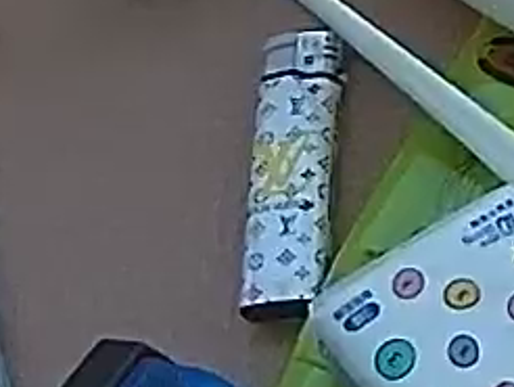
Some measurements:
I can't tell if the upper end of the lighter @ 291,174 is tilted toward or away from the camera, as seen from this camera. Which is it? away
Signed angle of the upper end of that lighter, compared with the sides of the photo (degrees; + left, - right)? -5
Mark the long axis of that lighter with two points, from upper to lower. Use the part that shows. 305,28 and 281,321
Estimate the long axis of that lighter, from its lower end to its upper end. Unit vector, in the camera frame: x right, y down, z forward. (0.09, -0.85, 0.51)
